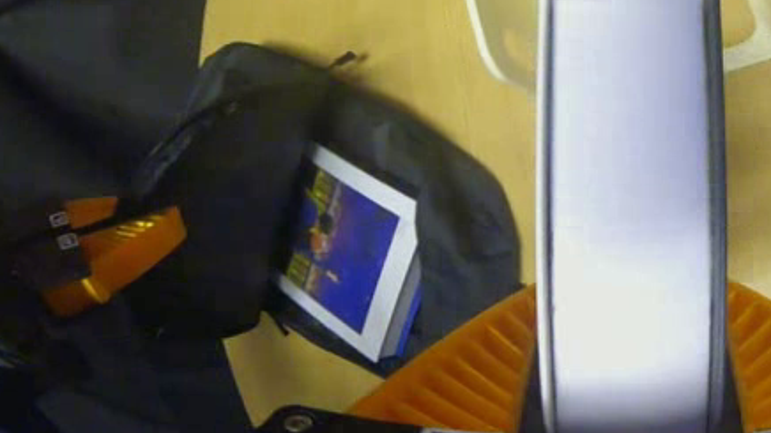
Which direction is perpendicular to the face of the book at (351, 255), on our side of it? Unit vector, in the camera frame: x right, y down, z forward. (-0.67, 0.04, -0.74)
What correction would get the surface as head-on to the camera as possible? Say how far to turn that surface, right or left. Turn it right by 46°
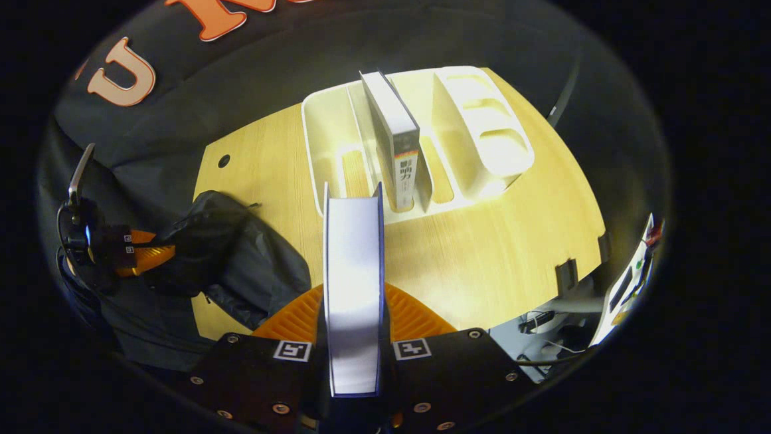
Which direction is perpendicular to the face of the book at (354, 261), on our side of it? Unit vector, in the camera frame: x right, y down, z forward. (0.21, -0.26, -0.94)
